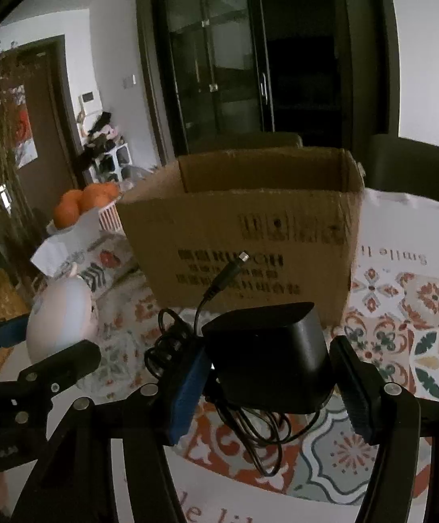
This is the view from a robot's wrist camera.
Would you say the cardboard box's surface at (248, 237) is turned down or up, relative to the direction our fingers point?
down

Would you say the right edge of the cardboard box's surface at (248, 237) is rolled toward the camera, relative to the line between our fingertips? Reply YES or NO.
YES

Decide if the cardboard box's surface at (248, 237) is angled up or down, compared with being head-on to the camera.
down

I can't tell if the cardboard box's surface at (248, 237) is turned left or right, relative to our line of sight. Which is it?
left

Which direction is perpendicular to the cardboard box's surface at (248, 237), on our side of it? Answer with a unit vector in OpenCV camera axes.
(-0.34, 0.63, -0.70)

